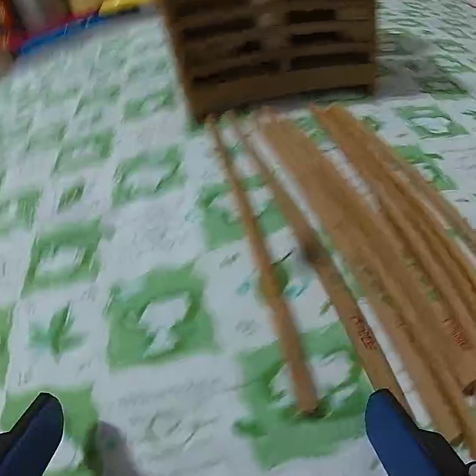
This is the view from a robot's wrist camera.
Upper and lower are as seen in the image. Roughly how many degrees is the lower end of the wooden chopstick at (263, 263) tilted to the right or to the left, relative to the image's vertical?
19° right.
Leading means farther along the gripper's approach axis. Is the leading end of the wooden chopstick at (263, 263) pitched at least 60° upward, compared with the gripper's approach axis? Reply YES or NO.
NO
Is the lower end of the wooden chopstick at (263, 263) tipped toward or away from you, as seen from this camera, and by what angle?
47° toward.
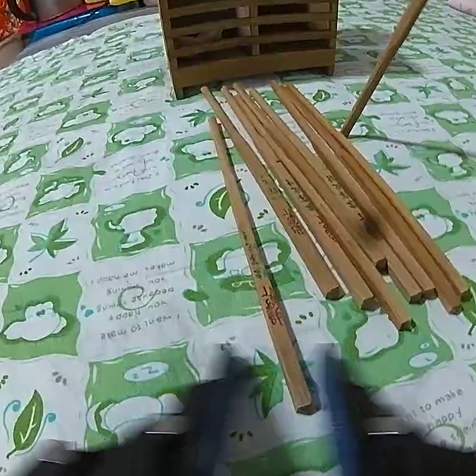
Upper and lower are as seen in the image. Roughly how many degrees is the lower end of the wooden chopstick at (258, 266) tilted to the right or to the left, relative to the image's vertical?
18° right.
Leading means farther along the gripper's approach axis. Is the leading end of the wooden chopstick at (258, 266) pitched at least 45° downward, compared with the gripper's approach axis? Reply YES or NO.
NO
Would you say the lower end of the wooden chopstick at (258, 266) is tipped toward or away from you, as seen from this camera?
Toward.
